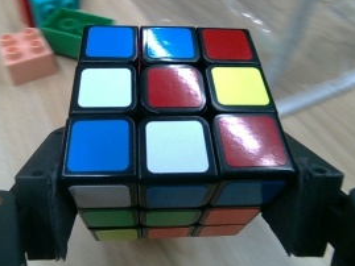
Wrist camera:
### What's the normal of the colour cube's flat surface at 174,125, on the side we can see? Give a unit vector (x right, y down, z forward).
(0.12, -0.51, -0.85)

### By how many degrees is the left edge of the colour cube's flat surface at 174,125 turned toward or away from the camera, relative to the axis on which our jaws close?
0°.

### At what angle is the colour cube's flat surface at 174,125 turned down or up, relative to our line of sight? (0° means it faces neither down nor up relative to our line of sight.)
Up by 32°.

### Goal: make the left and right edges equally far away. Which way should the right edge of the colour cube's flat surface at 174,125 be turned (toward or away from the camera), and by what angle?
Turn it toward the camera by 8°.

